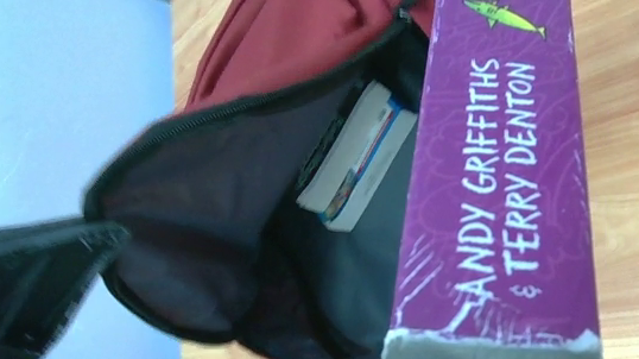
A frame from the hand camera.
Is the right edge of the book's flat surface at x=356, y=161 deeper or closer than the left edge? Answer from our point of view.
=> Deeper
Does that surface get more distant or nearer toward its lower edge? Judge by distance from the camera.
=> More distant
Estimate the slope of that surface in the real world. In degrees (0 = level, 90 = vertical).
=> 67°
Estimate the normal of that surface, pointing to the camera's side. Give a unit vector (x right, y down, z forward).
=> [0.07, 0.42, -0.91]
